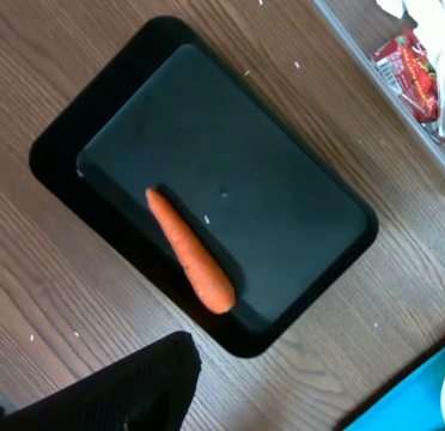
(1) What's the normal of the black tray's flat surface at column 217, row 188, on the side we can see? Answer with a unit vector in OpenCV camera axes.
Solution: (-0.34, 0.09, -0.93)
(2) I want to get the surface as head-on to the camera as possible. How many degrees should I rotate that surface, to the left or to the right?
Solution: turn it 21° right
